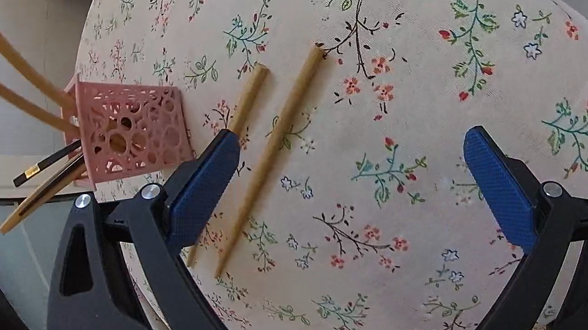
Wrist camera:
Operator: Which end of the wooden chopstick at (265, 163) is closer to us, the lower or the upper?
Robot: Upper
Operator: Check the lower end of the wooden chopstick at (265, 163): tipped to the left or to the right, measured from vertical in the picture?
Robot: Left
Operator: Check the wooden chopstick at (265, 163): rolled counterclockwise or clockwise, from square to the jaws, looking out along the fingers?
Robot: CW
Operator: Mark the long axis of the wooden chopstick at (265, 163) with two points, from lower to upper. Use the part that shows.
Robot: (217, 278) and (319, 47)
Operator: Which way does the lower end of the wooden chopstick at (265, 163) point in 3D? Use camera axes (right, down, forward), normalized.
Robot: x=-0.39, y=0.78, z=0.48
